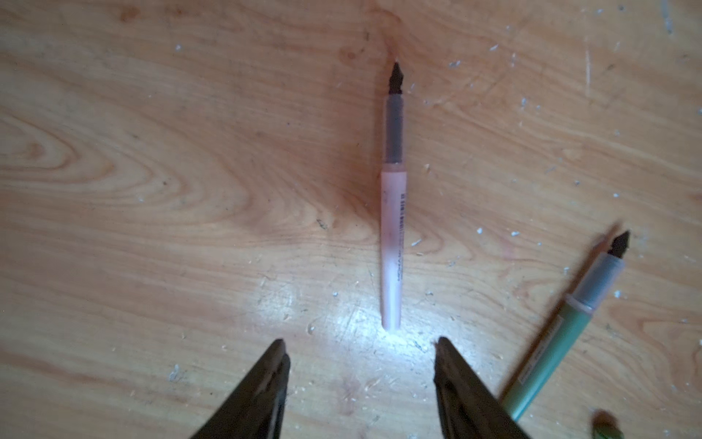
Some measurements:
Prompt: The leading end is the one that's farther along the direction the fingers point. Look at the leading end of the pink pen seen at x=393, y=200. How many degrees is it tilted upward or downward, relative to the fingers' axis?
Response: 74 degrees upward

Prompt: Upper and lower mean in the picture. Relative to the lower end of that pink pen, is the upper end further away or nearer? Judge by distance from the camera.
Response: nearer

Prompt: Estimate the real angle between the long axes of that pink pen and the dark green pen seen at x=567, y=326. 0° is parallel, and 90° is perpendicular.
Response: 24 degrees

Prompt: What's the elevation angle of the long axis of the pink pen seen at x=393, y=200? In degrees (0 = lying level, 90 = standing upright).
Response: 2 degrees

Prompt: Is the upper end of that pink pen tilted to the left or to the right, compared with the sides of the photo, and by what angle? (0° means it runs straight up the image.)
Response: 1 degree to the right

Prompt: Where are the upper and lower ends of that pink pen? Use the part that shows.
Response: x=395, y=62 and x=391, y=332

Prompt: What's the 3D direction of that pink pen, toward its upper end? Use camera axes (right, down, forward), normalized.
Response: x=-0.02, y=-0.97, z=-0.22

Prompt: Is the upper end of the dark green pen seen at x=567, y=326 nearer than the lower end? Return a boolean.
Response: true

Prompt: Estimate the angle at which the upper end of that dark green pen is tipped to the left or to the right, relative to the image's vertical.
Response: 34 degrees to the right

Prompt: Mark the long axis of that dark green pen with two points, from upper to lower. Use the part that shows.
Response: x=630, y=231 and x=508, y=414

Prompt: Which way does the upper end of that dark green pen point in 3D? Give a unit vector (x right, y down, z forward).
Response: x=0.39, y=-0.89, z=-0.25

